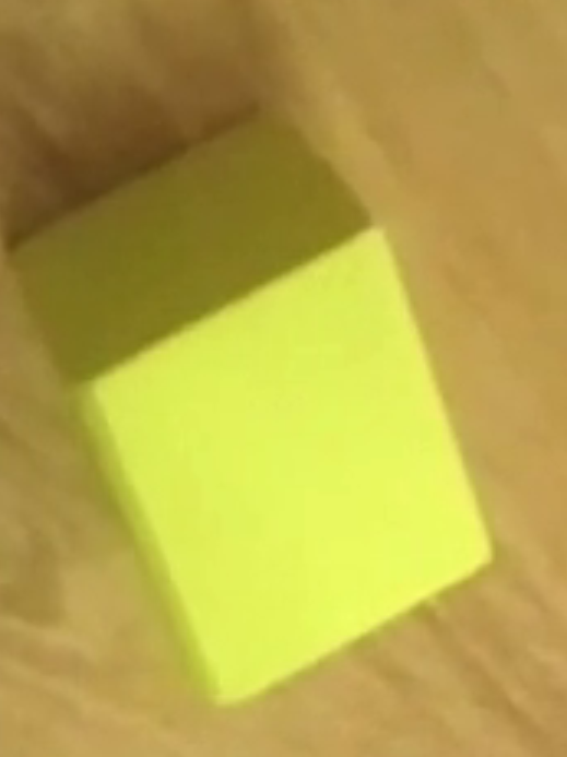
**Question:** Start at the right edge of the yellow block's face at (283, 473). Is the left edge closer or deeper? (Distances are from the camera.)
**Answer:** closer

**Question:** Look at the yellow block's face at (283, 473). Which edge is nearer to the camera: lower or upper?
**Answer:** the upper edge

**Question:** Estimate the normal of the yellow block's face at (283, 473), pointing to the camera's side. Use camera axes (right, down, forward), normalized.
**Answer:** [0.43, 0.36, -0.83]

